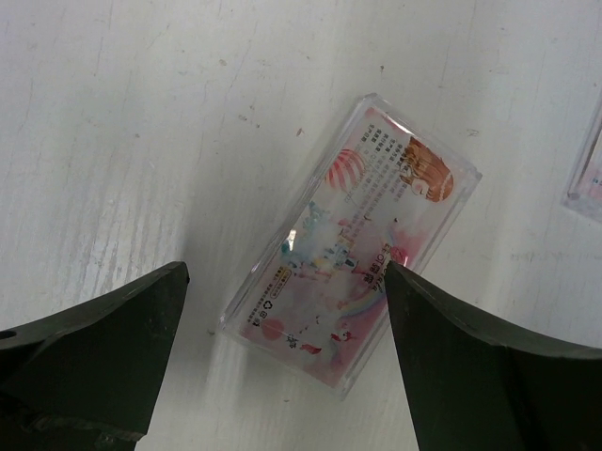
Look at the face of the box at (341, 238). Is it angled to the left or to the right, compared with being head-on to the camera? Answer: Right
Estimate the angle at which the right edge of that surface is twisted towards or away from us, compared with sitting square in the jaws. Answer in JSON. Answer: {"direction": "away", "degrees": 7}
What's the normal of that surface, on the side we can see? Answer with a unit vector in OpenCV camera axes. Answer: (0.12, 0.02, -0.99)
